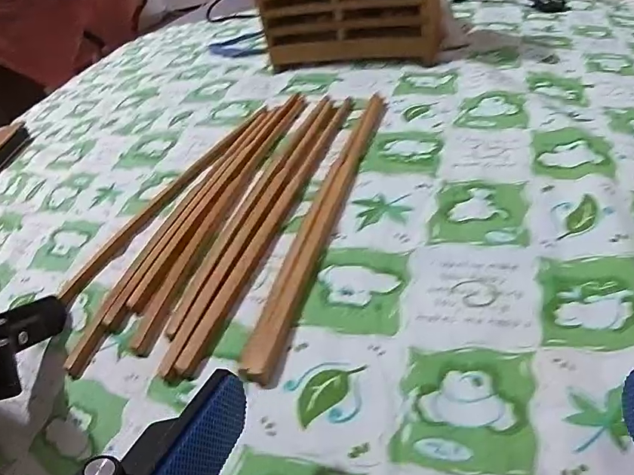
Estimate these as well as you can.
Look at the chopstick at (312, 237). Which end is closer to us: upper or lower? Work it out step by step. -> Ends: lower (250, 379); upper (382, 97)
Axis, upper to lower (right, down, forward): [-0.31, 0.67, -0.67]
Result: The lower end
